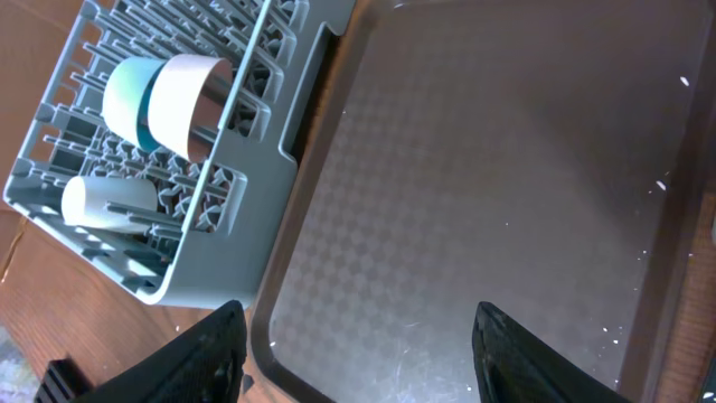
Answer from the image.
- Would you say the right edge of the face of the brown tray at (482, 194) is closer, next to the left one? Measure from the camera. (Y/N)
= Y
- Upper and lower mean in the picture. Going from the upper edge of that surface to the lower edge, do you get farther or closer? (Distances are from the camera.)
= Closer.
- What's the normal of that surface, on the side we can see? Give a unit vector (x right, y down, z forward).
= (-0.50, -0.24, -0.83)
